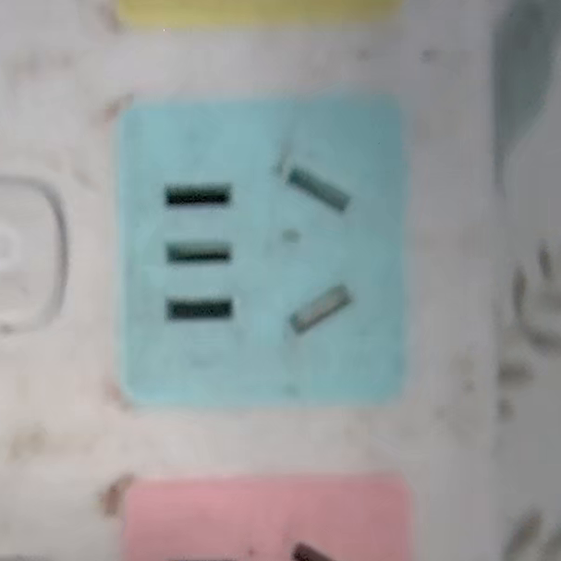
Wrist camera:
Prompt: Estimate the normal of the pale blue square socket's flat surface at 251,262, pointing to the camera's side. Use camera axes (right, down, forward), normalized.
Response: [0.11, -0.35, -0.93]

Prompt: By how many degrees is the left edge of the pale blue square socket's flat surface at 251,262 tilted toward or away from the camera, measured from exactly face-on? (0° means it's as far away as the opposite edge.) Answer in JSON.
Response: {"direction": "toward", "degrees": 4}

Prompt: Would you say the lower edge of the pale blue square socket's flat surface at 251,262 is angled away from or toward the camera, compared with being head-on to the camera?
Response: toward

